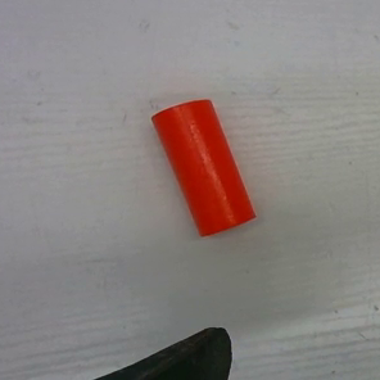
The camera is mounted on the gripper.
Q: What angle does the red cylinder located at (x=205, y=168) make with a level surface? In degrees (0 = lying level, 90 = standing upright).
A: 2 degrees.
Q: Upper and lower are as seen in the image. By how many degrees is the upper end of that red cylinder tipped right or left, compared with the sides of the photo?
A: 24 degrees left.
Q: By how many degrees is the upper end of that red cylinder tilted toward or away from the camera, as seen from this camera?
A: 2 degrees away.
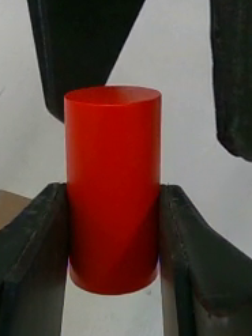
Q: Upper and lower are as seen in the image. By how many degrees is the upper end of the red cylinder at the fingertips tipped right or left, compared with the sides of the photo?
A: 2 degrees left.
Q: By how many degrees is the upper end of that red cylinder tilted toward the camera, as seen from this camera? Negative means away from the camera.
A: 22
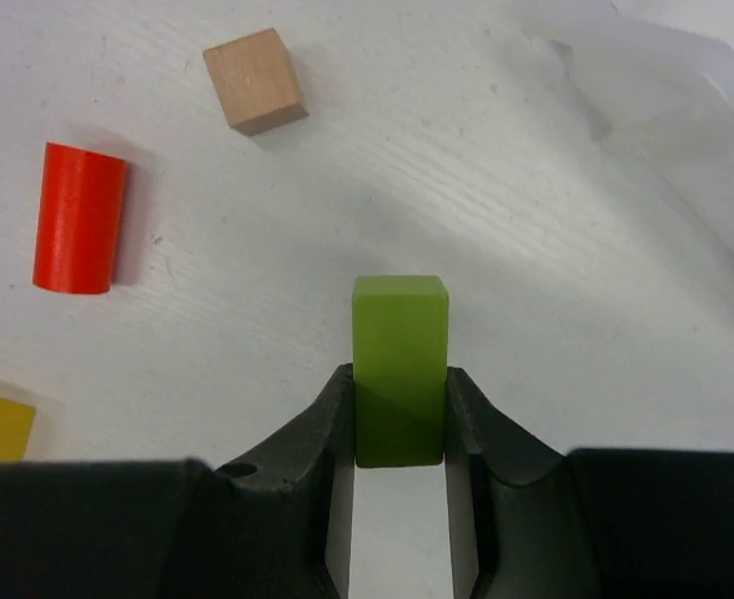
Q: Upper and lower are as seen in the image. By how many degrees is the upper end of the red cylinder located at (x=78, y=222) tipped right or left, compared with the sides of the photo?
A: 5 degrees right.
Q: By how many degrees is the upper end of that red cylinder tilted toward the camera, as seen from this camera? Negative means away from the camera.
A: 8
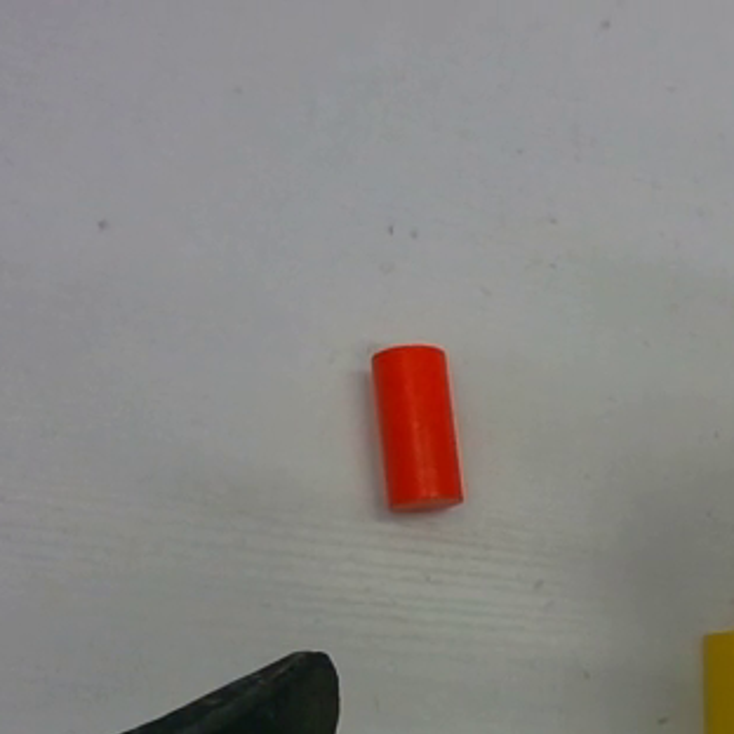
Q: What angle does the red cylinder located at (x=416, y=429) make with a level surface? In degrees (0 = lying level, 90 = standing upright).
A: 1 degree.
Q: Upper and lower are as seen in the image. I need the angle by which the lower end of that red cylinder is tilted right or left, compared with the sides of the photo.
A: 8 degrees right.
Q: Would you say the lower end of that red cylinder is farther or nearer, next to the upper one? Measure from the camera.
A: Nearer.
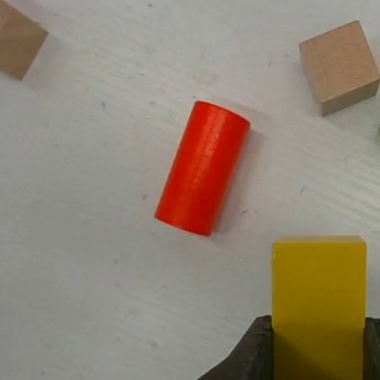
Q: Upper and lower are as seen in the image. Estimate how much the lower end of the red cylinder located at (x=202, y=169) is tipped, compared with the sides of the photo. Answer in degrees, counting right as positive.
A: -17
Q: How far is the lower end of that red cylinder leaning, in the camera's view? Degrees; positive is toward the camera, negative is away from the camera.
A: -6
